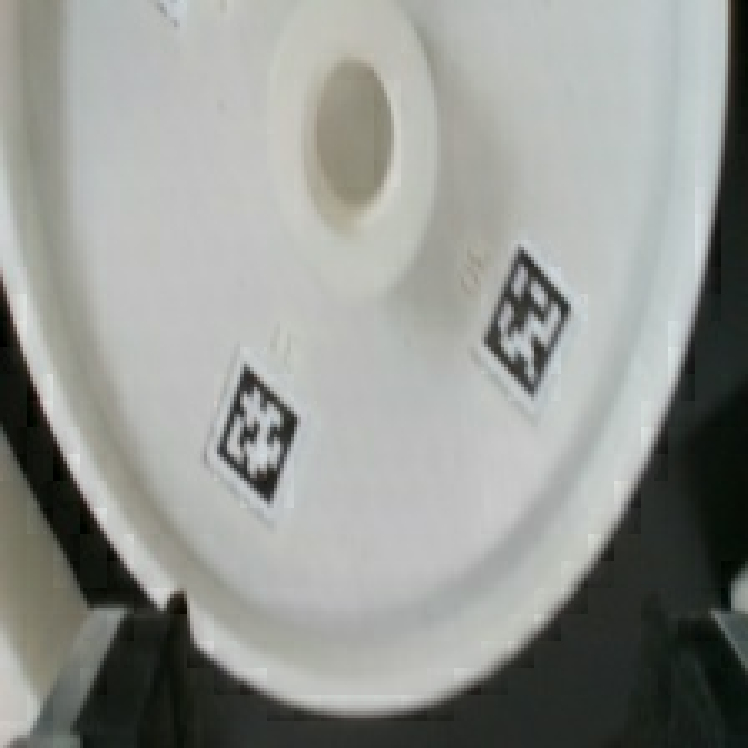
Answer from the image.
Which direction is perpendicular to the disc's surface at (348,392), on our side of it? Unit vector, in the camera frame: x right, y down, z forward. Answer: x=0.04, y=0.32, z=-0.95
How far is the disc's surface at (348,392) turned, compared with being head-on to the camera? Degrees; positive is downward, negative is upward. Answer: 20
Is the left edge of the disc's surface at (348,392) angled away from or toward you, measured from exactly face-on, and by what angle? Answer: 0°
